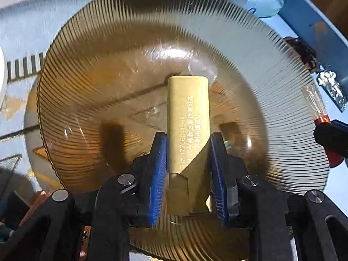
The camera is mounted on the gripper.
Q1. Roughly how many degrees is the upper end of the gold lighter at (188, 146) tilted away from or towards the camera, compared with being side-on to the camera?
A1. 7 degrees away from the camera

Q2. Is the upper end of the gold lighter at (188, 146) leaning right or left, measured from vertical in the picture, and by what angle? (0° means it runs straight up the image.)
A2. 1 degree right

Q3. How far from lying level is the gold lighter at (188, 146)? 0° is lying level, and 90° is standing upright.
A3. 11 degrees

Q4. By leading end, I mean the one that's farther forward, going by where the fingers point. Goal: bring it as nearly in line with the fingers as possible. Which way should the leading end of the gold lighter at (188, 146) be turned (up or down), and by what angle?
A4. turn it 51 degrees down

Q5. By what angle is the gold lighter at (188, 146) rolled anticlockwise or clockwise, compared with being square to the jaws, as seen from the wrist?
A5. 2 degrees clockwise

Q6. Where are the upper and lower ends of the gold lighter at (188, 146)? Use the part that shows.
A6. (190, 76) and (187, 215)

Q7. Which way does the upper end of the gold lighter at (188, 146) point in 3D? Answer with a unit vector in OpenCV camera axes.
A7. x=0.04, y=-0.98, z=0.18

